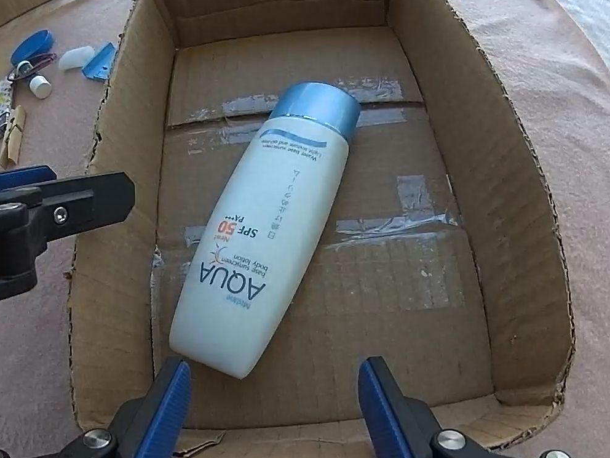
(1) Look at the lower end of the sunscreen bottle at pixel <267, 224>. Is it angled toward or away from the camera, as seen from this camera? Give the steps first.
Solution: Ends: lower <209, 368>; upper <327, 83>
Axis, upper to lower (right, down, forward): x=-0.32, y=0.86, z=-0.39
Result: toward
